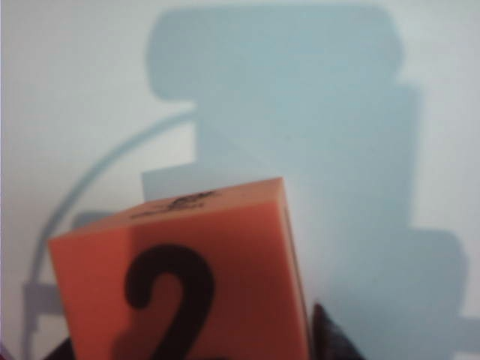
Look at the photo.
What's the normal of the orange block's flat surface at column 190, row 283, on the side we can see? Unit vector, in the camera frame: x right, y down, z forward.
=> [-0.09, 0.12, -0.99]
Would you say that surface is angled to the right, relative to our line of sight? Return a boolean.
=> False
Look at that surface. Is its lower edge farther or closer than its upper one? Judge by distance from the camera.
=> Farther.
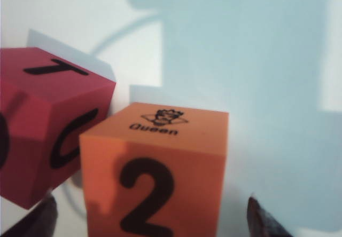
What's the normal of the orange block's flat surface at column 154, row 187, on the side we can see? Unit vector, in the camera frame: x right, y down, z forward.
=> [-0.20, 0.30, -0.93]
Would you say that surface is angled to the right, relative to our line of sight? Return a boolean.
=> False
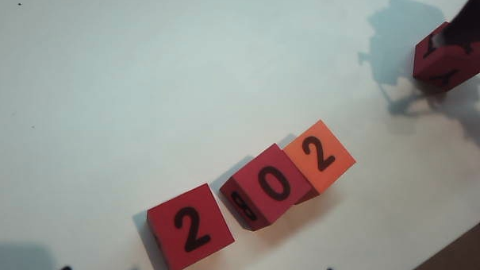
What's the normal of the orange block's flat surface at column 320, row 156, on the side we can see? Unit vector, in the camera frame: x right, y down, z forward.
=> [0.22, -0.32, -0.92]
